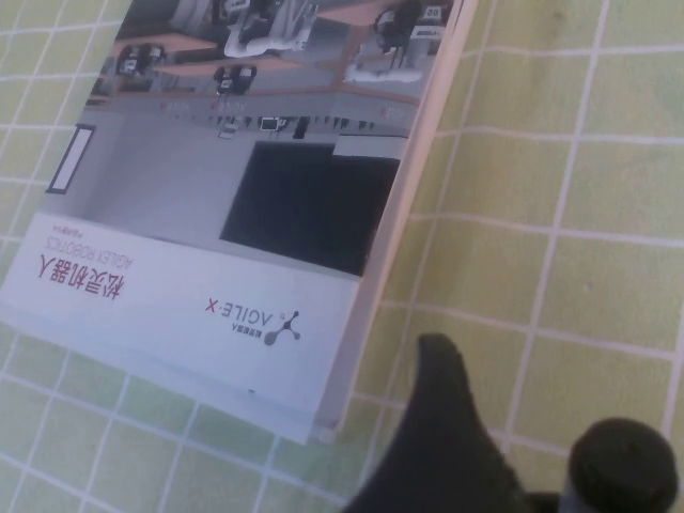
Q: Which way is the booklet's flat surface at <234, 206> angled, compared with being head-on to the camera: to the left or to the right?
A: left
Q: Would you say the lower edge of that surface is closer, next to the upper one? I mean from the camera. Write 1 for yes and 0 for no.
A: 1
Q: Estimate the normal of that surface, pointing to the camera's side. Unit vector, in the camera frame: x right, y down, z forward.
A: [-0.46, -0.35, -0.82]
